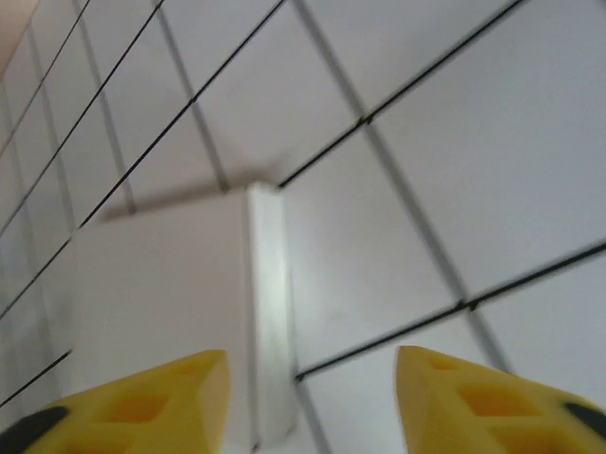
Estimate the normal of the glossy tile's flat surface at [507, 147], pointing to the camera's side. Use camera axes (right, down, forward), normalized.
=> x=-0.57, y=-0.06, z=-0.82
